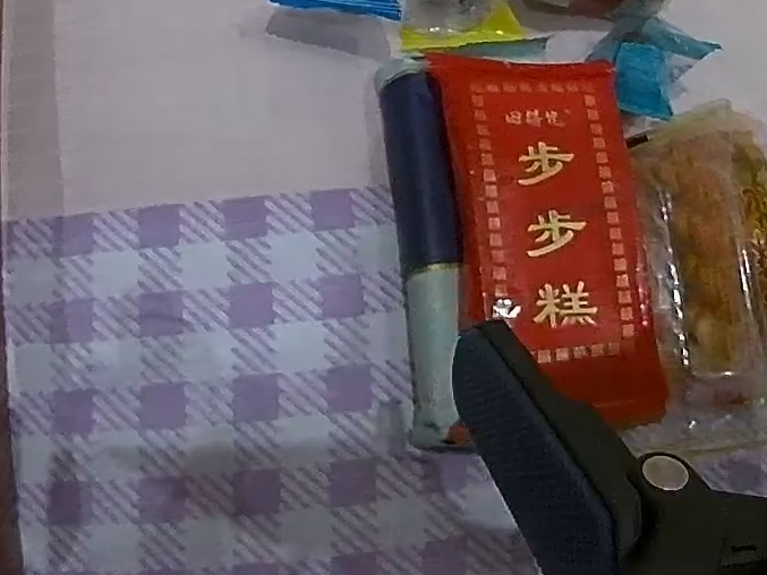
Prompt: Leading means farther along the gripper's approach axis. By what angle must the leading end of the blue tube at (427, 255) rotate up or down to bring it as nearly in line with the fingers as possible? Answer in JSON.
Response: {"turn": "down", "degrees": 49}

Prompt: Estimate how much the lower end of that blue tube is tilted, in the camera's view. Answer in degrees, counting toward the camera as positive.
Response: 14

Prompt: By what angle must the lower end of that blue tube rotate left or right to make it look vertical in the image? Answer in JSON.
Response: {"turn": "left", "degrees": 5}

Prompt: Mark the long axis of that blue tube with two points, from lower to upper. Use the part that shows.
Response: (438, 453) and (403, 58)

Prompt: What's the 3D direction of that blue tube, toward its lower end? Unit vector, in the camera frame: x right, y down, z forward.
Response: x=0.08, y=0.98, z=-0.19

